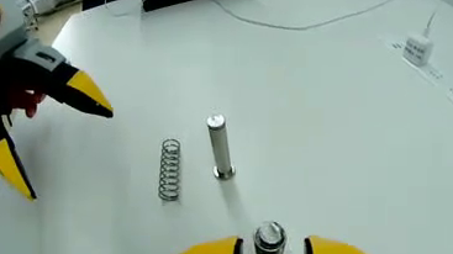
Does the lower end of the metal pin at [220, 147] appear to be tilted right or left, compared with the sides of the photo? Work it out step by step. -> Ends: lower [225, 179]; upper [215, 114]
Result: right
